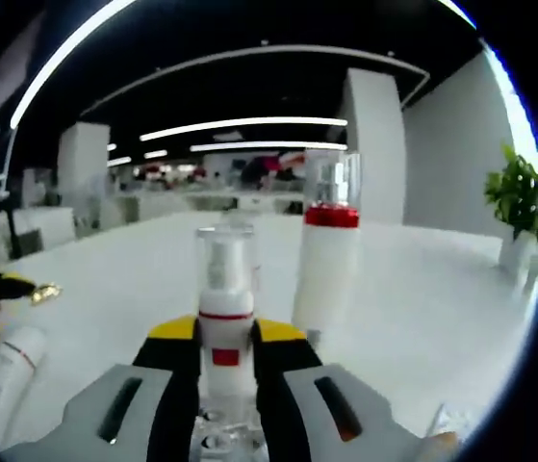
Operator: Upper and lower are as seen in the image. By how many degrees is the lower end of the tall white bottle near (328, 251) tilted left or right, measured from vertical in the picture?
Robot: Left by 7°
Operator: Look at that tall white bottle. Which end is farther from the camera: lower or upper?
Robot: Lower
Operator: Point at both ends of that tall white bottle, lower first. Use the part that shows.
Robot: (308, 349) and (332, 150)
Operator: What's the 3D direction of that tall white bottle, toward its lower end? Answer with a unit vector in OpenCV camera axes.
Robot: (-0.04, 0.99, 0.15)
